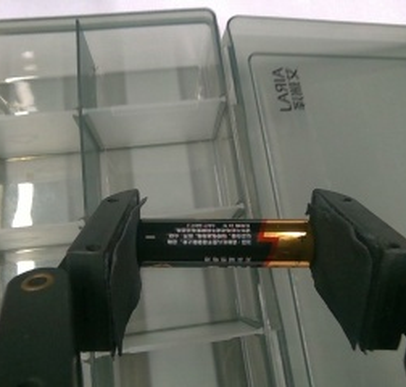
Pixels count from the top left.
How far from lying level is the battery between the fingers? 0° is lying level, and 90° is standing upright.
6 degrees.

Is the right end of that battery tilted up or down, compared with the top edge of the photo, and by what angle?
0 degrees.

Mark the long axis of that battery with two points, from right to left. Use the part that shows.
(313, 244) and (138, 243)

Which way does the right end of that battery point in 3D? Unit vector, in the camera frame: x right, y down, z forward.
[1.00, 0.00, -0.03]

